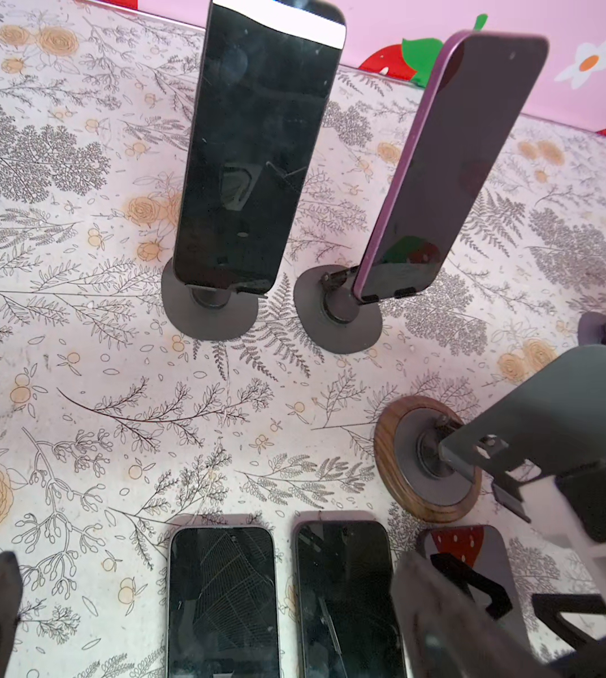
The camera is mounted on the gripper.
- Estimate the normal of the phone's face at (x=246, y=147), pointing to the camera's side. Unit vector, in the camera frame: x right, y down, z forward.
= [0.29, 0.52, -0.81]
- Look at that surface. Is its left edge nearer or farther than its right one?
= nearer
